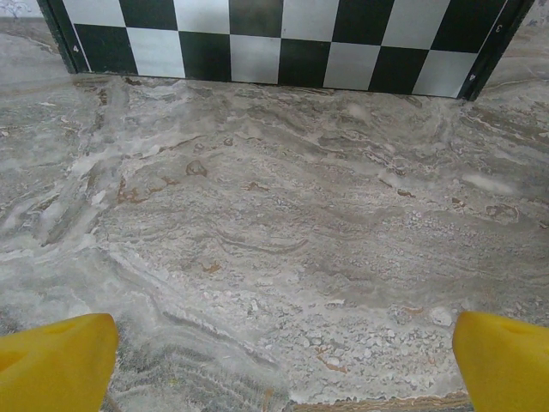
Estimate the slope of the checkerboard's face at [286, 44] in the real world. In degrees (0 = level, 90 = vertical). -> 90 deg
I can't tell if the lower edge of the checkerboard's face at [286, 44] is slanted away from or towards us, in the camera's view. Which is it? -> Away
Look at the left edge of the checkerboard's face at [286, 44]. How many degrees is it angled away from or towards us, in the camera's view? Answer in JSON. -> {"direction": "none", "degrees": 0}
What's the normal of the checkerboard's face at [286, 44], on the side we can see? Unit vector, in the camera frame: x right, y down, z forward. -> (-0.02, 0.78, -0.63)
